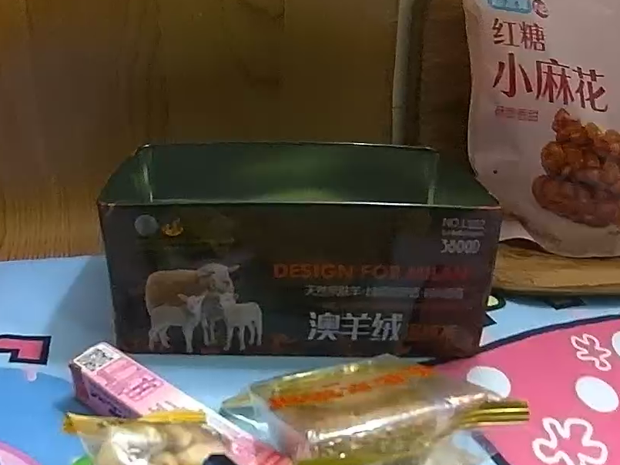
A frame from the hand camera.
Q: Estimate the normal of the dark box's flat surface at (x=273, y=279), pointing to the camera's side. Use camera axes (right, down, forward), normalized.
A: [0.06, 0.38, -0.92]
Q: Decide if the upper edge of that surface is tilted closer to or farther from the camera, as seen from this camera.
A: closer
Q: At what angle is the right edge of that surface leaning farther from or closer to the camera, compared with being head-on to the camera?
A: 0 degrees
